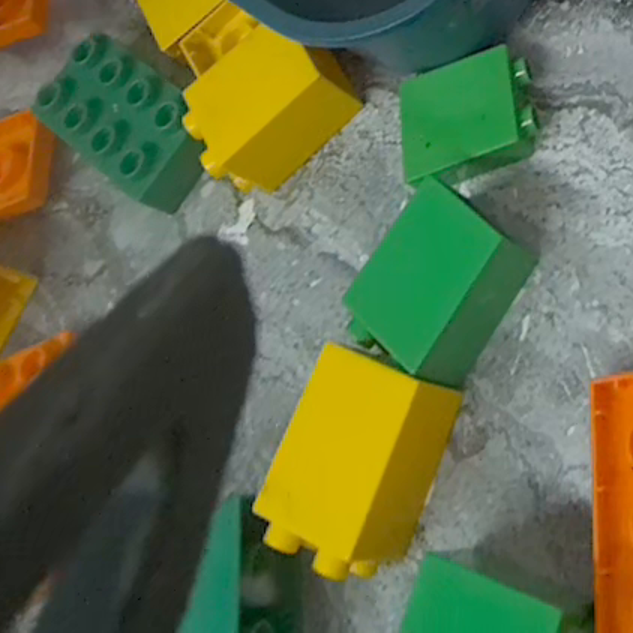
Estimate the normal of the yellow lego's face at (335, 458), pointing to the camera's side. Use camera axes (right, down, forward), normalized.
x=-0.50, y=-0.17, z=-0.85

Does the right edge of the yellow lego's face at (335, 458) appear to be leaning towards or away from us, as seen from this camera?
towards us

